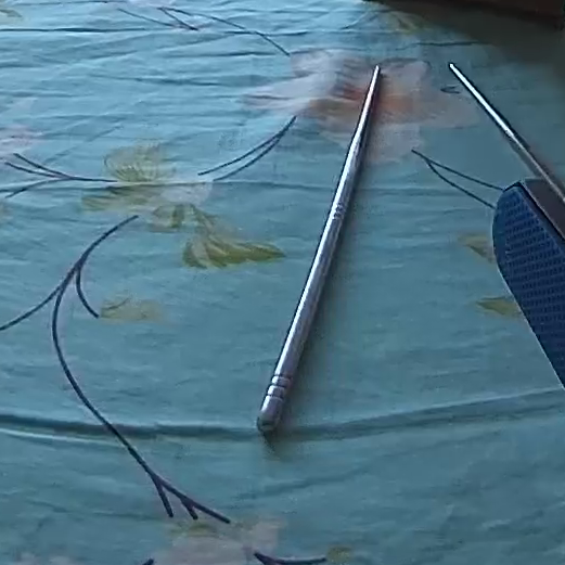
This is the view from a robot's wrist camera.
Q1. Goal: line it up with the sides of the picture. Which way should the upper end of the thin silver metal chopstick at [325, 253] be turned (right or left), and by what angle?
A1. Turn it left by 18°

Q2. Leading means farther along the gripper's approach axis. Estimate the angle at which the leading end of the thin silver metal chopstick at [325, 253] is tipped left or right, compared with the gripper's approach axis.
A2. Right by 20°

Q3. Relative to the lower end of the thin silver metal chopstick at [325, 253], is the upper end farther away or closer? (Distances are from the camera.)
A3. Farther away

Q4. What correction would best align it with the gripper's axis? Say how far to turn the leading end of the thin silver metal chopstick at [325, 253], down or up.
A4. Turn it down by 6°

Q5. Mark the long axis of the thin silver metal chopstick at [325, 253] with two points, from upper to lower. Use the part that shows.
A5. [378, 66] and [261, 435]

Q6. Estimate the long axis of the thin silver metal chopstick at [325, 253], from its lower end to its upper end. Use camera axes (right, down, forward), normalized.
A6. [0.25, -0.68, 0.69]

